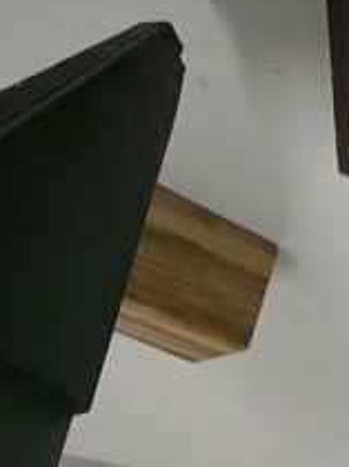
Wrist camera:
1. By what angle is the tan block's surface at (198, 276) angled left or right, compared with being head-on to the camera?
26 degrees right
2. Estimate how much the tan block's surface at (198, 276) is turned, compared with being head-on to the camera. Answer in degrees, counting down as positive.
-4
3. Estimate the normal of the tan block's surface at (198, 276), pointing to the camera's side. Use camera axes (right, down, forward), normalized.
x=0.41, y=-0.10, z=-0.91
